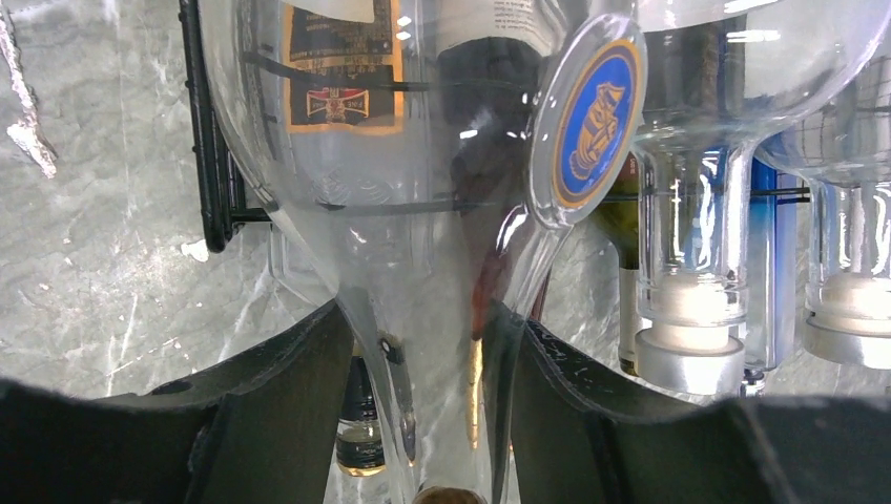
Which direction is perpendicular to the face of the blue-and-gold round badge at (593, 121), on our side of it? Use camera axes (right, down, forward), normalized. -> [0.30, 0.29, -0.91]
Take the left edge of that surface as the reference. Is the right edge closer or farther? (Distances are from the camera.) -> Farther
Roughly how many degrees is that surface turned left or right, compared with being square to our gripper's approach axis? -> Right by 21 degrees
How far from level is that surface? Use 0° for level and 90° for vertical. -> 13 degrees
